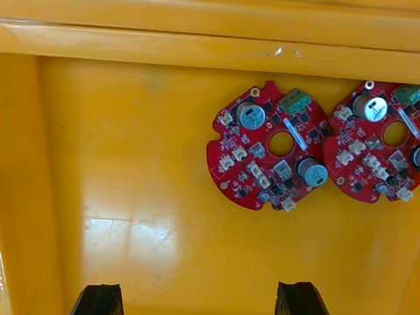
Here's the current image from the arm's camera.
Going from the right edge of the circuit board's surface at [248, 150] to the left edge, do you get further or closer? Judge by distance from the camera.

Closer.

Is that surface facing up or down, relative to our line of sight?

Down.

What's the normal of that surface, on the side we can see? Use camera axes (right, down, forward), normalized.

(0.11, 0.30, -0.95)

